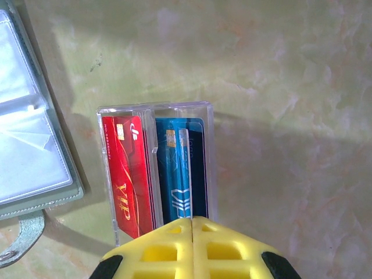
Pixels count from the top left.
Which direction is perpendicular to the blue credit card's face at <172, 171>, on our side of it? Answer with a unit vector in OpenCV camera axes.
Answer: x=-0.60, y=0.14, z=-0.79
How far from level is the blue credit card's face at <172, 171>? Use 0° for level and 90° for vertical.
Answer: 38 deg
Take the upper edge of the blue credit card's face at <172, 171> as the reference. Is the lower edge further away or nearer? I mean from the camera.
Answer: further away
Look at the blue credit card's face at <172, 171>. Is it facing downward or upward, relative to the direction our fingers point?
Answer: upward
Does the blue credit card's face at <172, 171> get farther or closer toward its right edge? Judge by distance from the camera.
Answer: closer
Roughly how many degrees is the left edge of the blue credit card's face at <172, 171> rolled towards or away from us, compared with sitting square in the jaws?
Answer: 36 deg away from us
